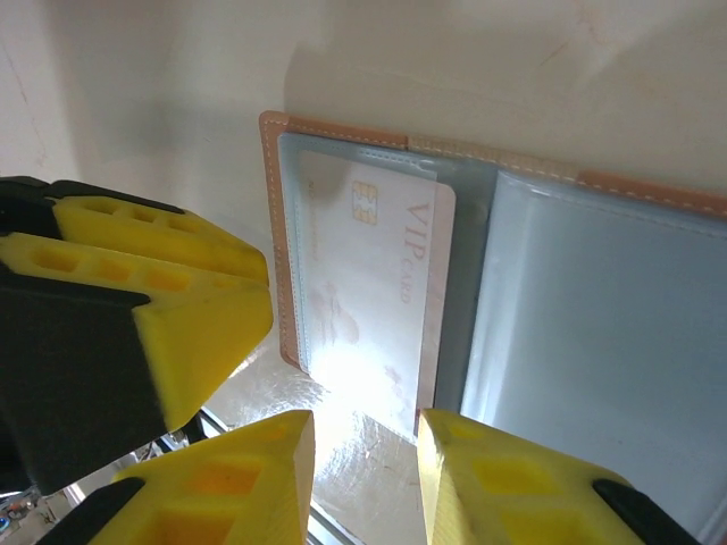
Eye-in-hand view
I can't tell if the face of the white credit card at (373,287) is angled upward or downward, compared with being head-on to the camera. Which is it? Down.
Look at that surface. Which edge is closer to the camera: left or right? Right.
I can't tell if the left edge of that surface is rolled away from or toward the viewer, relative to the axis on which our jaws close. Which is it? Away.
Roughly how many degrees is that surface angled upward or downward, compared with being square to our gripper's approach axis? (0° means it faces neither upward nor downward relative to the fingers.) Down by 3 degrees.
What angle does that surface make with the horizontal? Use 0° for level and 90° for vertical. 1 degree.
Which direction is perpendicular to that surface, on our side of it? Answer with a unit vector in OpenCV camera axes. x=-0.67, y=0.37, z=-0.65
